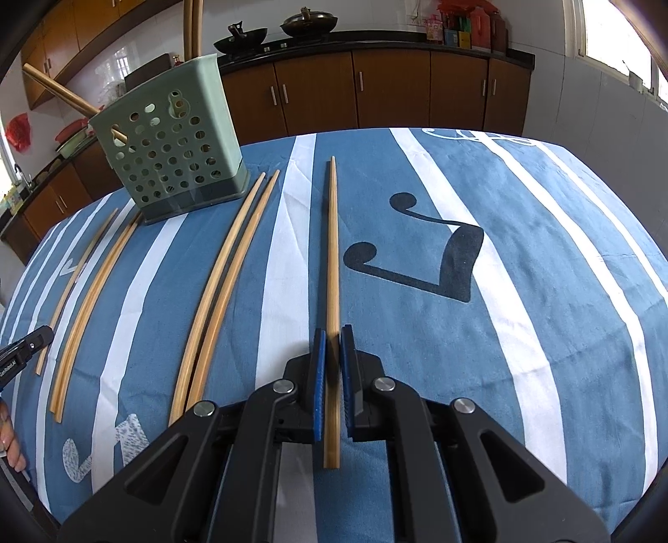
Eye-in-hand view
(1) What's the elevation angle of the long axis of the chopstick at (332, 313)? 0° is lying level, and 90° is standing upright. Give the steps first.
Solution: Ends: upper (333, 156); lower (332, 468)
Axis, lower to upper (right, down, forward): [0.00, -0.77, 0.63]
Up: [-0.10, -0.64, -0.76]
Result: 1 degree.
